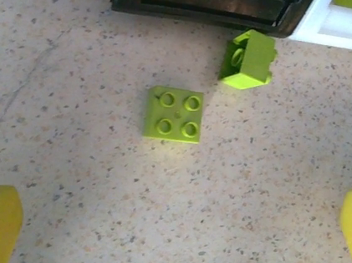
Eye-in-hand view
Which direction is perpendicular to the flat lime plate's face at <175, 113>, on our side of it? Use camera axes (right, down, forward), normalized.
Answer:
x=0.27, y=0.00, z=-0.96
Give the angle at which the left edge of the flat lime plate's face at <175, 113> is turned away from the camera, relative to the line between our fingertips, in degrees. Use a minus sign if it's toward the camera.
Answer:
-17
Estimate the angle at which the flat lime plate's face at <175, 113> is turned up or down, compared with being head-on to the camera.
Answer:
up by 3 deg
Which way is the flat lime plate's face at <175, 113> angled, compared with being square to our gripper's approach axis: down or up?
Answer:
up
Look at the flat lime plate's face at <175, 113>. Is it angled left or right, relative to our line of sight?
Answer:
right
